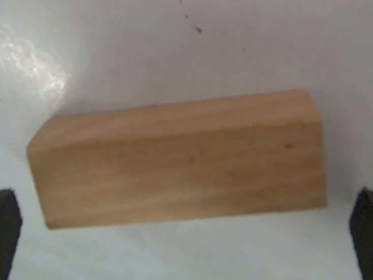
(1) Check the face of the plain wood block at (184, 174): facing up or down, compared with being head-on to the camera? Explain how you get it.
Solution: Normal (right, down, forward): x=-0.10, y=0.50, z=-0.86
Result: Down.
